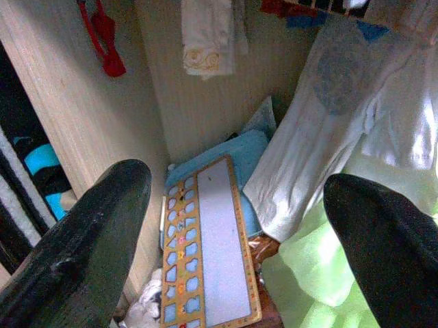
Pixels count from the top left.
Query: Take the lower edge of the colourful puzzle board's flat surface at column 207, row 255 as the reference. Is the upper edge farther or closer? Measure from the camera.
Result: farther
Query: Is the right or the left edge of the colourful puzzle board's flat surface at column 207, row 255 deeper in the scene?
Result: the left edge
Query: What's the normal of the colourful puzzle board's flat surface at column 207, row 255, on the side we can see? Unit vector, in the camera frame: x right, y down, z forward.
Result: (-0.52, -0.54, -0.66)
